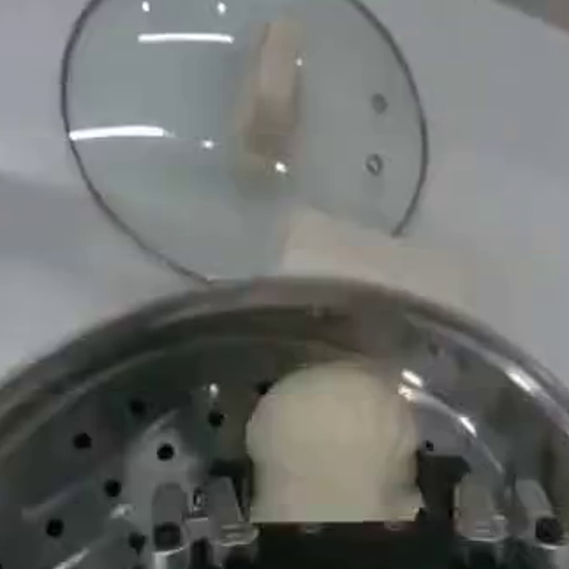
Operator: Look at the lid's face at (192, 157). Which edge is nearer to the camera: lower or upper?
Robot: The lower edge.
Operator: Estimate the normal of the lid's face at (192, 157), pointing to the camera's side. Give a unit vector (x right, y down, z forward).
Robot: x=0.23, y=-0.32, z=-0.92
